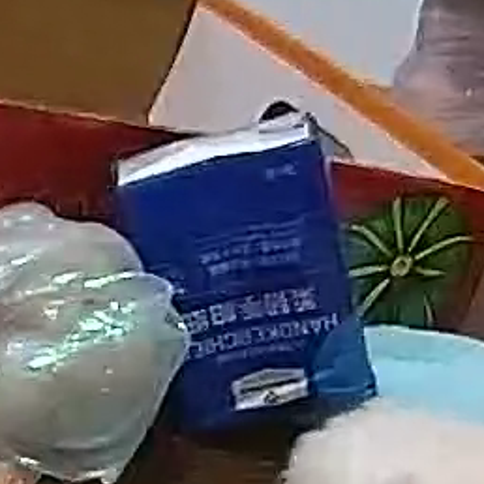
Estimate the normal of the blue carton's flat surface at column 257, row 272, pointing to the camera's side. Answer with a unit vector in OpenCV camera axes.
[0.04, 0.37, -0.93]
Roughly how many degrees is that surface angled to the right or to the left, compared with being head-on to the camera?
Right by 3 degrees
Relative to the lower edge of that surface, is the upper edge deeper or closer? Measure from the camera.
Closer
